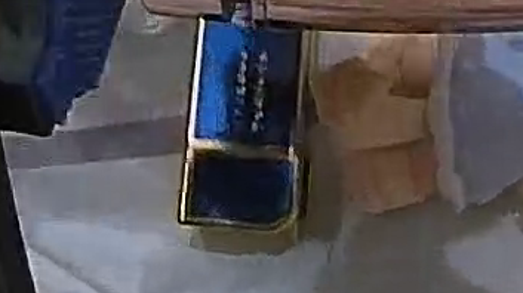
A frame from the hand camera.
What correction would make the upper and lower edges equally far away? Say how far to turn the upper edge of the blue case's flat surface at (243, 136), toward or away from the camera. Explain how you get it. Normal (right, down, forward): [-0.15, -0.09, -0.99]
Result: Turn it toward the camera by 6 degrees
